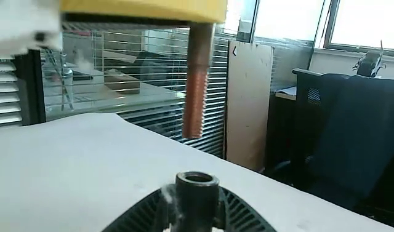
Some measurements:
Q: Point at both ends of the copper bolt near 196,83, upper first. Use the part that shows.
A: 203,23 and 190,138
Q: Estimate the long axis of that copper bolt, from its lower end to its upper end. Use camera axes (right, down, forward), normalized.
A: [0.11, -0.99, -0.09]
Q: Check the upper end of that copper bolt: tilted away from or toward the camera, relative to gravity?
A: Away
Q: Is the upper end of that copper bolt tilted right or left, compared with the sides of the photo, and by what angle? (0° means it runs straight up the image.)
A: 6 degrees right
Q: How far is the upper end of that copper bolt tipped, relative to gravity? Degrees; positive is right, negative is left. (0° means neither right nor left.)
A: 1
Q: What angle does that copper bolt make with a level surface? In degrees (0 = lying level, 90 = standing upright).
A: 80 degrees
